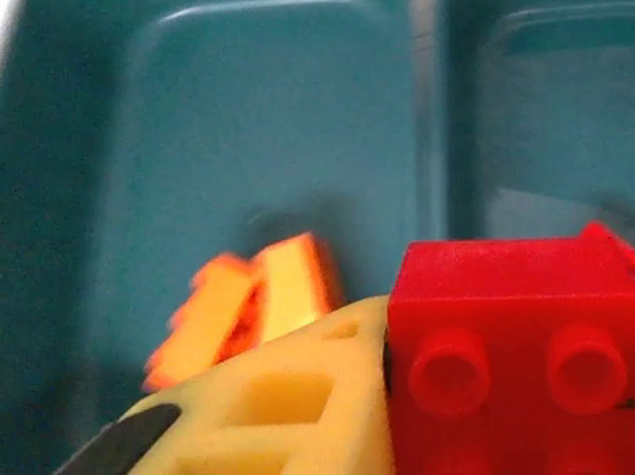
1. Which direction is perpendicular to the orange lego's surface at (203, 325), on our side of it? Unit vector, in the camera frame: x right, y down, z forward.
x=-0.31, y=-0.15, z=-0.94
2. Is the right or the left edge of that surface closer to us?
right
